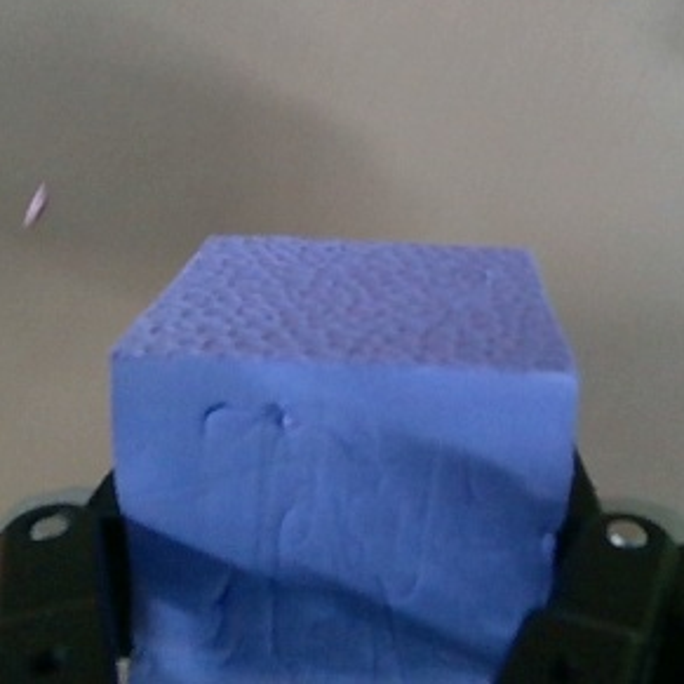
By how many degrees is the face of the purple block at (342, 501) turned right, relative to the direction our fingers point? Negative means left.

-1

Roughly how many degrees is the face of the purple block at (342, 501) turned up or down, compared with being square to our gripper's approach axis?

Down by 5°.

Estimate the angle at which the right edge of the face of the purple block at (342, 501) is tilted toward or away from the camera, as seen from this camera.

Toward by 6°.

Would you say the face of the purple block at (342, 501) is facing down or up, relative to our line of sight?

Down.

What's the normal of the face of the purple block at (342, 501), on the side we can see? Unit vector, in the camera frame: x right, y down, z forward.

[-0.09, 0.39, -0.92]

